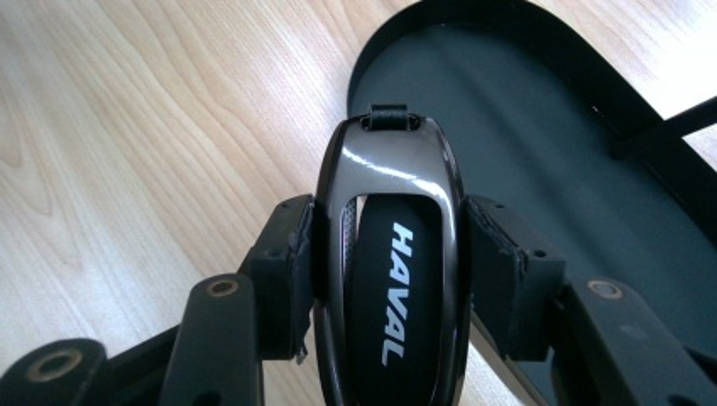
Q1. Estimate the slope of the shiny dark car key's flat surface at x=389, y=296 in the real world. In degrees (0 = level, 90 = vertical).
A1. 7 degrees

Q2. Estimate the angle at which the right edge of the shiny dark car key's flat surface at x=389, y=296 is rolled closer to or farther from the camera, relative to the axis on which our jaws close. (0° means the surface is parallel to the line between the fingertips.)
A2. closer by 3 degrees

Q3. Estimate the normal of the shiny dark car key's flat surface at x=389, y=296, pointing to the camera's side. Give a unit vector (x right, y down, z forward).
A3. (-0.05, -0.10, -0.99)

